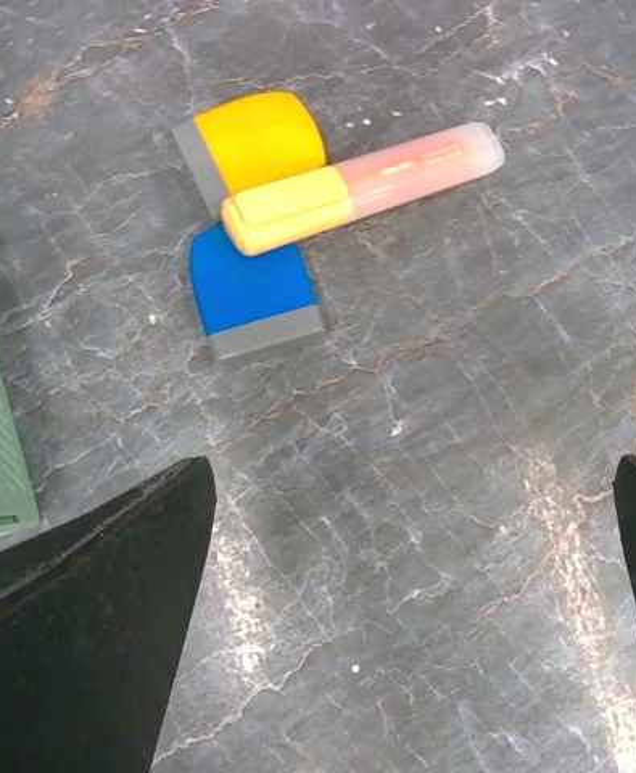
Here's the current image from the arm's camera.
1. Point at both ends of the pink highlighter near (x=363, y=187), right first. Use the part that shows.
(x=500, y=141) and (x=226, y=233)
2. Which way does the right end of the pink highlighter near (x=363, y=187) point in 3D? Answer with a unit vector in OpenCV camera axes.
(0.88, -0.40, 0.26)
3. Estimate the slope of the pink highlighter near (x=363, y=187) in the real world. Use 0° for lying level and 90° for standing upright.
14°.
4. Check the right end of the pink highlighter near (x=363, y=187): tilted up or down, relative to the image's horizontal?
Up.
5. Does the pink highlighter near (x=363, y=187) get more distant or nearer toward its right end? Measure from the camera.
More distant.
